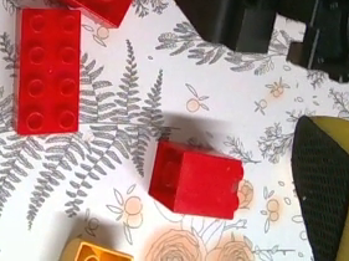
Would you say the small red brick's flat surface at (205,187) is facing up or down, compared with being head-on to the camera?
Down
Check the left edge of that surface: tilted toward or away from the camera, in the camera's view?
Toward the camera
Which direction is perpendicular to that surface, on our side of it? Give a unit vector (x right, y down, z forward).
[0.45, 0.15, -0.88]
